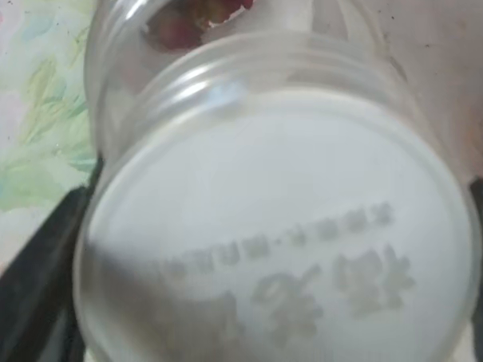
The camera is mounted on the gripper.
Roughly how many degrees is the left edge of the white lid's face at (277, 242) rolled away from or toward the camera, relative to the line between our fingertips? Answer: Toward by 5°.
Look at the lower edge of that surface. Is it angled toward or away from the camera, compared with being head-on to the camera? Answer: Away.
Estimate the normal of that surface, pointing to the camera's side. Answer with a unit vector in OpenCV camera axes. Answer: (0.03, 0.57, -0.82)
